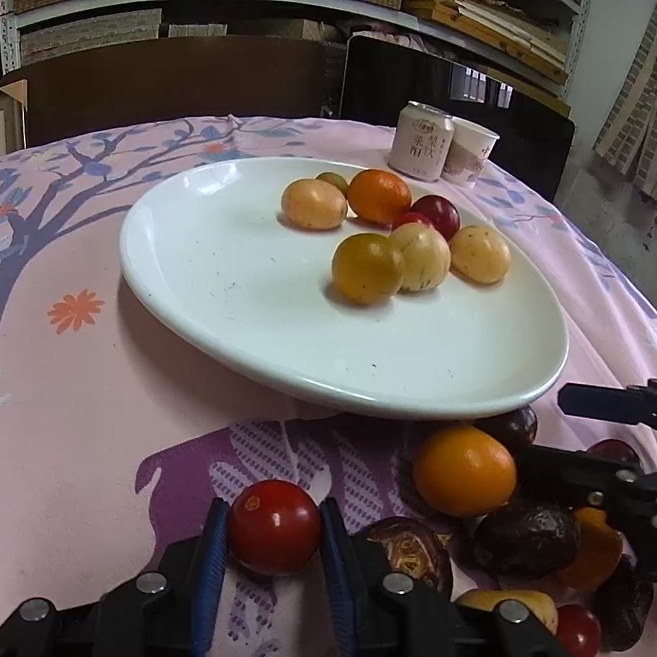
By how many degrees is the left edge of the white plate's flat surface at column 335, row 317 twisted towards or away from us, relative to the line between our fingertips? 5 degrees towards
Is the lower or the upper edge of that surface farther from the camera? Upper
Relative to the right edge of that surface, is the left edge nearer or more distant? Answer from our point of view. Nearer
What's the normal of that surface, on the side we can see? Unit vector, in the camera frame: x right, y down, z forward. x=0.21, y=-0.73, z=-0.65
